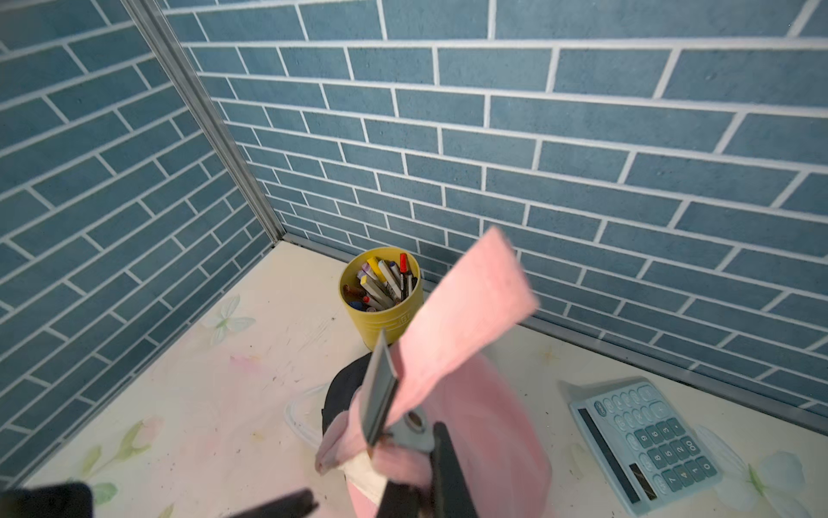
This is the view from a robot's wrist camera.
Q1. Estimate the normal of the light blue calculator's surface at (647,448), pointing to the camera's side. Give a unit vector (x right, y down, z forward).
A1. x=-0.01, y=-0.70, z=-0.71

